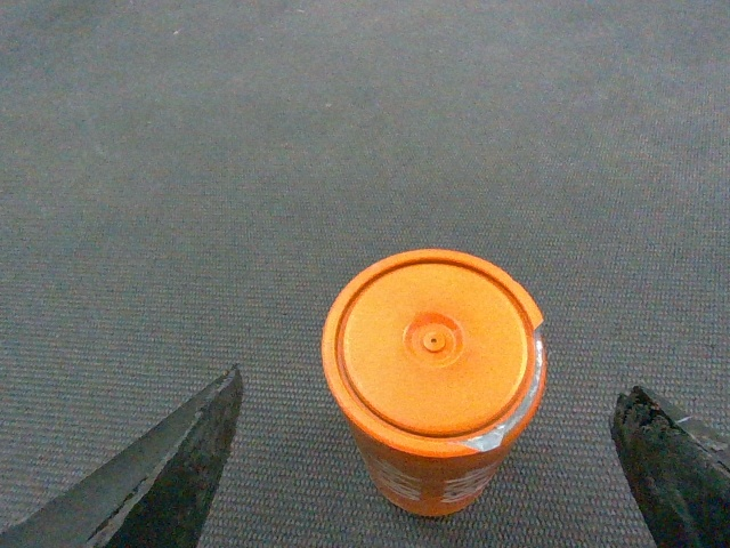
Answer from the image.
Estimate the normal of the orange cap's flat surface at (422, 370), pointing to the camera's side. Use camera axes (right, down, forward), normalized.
[-0.06, -0.57, -0.82]
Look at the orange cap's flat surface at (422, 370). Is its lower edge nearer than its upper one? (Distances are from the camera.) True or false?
True
